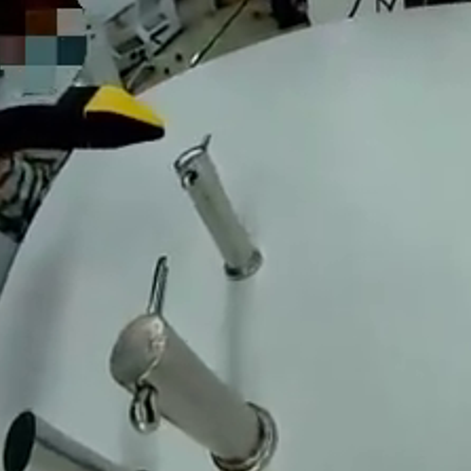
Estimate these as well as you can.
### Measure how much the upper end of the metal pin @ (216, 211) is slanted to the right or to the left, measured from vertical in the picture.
27 degrees to the left

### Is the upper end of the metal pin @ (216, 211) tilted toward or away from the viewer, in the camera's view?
Toward the viewer

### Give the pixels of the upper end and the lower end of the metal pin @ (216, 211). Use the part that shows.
(186, 148) and (250, 274)

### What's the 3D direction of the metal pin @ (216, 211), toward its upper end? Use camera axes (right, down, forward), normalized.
(-0.40, -0.70, -0.60)

